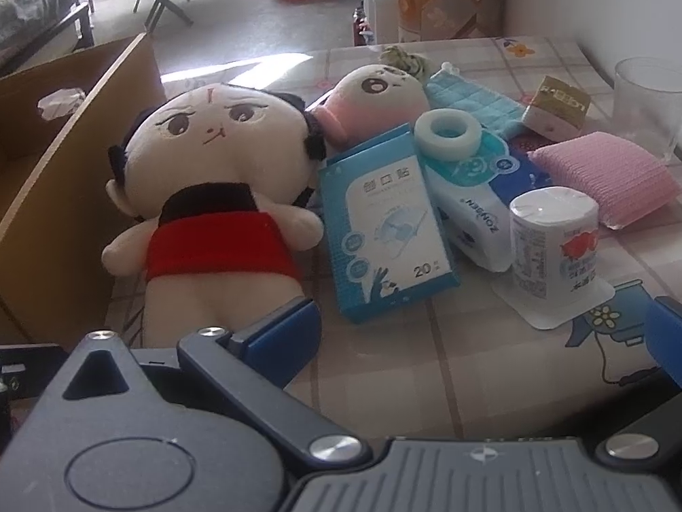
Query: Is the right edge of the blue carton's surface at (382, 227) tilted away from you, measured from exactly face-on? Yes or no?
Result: No
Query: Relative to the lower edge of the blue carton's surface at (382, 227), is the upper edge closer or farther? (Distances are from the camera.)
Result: Farther
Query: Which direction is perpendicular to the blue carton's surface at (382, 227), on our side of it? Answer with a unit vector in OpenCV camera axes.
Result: (-0.44, -0.42, -0.79)
